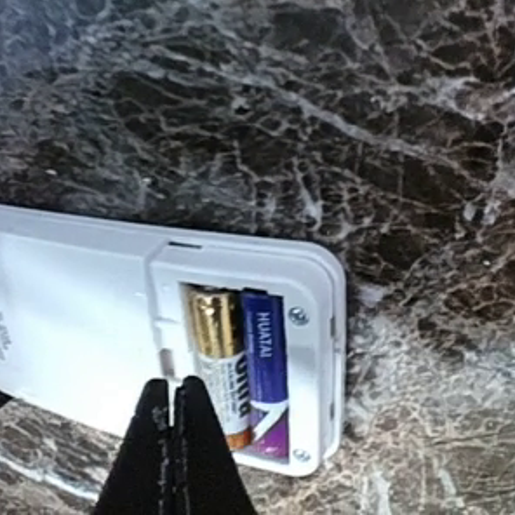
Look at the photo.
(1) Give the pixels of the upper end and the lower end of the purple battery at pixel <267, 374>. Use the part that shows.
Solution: <261, 289> and <272, 459>
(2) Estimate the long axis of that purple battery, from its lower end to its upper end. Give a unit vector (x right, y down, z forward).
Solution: (-0.08, -0.89, -0.44)
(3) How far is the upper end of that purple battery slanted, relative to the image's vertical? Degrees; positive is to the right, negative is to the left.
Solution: -4
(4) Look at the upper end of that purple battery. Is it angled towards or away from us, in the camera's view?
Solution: Towards
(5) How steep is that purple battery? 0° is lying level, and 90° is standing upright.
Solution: 0°
